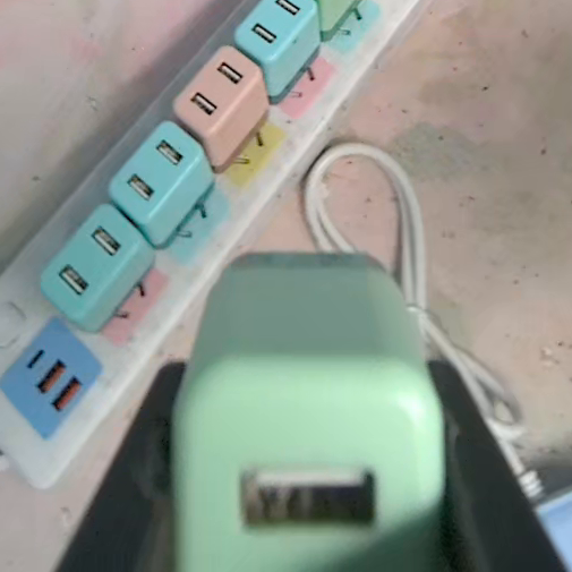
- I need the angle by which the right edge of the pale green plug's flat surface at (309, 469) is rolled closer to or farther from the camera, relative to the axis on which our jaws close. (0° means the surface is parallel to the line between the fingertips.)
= closer by 1 degree
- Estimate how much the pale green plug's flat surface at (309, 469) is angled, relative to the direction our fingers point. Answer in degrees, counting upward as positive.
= 27
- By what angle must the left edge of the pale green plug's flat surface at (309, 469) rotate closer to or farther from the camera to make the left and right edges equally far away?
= 0 degrees
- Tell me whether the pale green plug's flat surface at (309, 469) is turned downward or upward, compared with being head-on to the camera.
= down
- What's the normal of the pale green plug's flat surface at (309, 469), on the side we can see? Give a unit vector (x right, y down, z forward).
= (-0.02, 0.37, -0.93)
